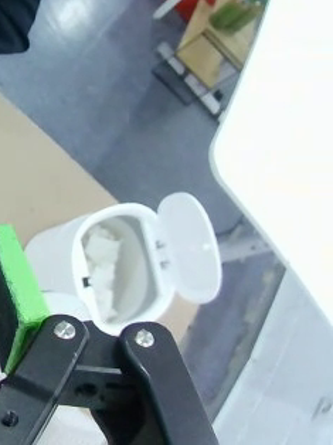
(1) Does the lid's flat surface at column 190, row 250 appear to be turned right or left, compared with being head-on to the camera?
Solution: Left.
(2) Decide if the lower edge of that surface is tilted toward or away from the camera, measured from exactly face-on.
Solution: Away.
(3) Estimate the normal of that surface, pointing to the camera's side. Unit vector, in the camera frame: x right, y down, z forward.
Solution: x=-0.88, y=0.25, z=-0.41
